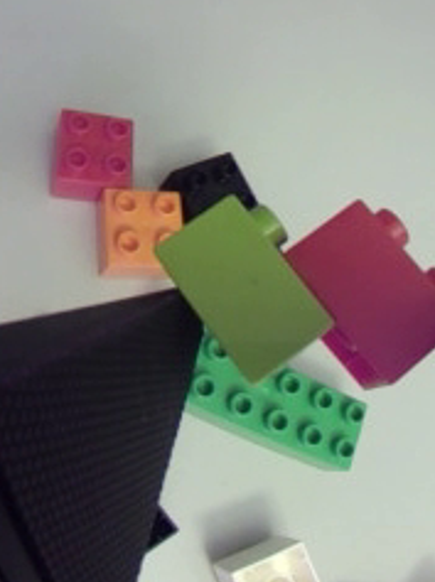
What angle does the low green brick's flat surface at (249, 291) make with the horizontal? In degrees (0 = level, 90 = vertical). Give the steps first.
Normal (right, down, forward): (-0.14, -0.07, -0.99)
Up: (0.37, -0.25, -0.89)
Result: 32°
